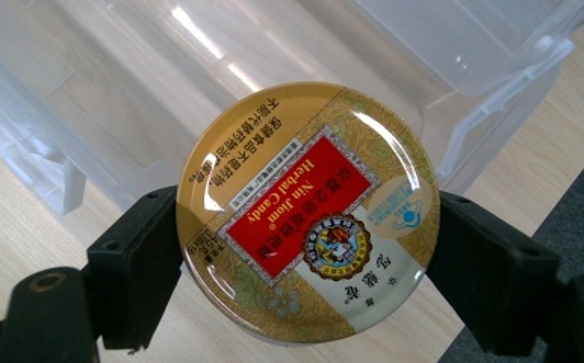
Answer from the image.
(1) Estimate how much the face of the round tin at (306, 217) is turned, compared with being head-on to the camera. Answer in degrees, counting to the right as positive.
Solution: 5
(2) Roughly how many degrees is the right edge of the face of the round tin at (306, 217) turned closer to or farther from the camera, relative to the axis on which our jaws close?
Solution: closer to the camera by 2 degrees
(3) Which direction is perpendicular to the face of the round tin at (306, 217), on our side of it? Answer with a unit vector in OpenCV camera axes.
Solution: (0.04, 0.00, -1.00)
